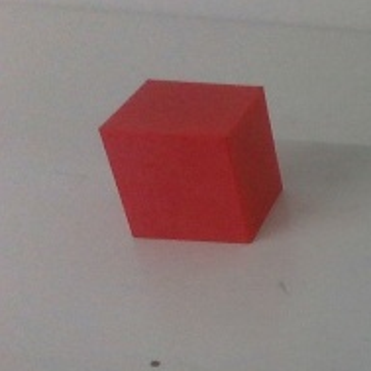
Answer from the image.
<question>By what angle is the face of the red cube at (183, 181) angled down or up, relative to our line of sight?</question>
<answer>Down by 32°</answer>
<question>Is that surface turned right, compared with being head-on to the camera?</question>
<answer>Nope</answer>
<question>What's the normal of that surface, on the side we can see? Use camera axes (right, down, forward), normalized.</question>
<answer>x=-0.34, y=0.50, z=-0.80</answer>
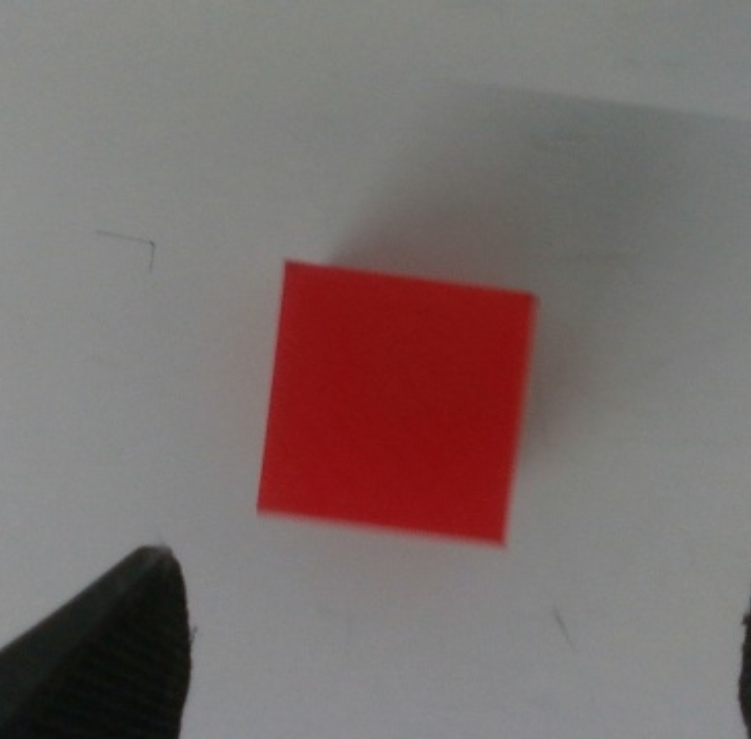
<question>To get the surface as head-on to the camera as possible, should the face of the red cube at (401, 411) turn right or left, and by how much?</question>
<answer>0°</answer>
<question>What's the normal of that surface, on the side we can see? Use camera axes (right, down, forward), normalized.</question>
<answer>x=-0.03, y=0.03, z=-1.00</answer>
